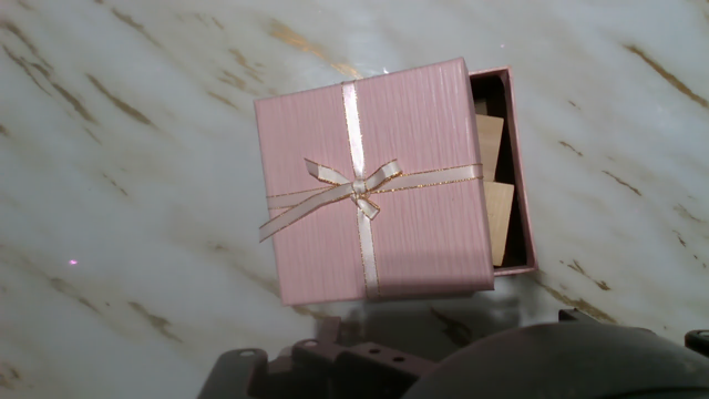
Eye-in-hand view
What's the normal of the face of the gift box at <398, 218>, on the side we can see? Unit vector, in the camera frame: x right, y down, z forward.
[-0.24, 0.05, -0.97]

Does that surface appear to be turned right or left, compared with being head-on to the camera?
Left.

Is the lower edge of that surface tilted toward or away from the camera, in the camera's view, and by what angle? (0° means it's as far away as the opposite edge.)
5 deg away.

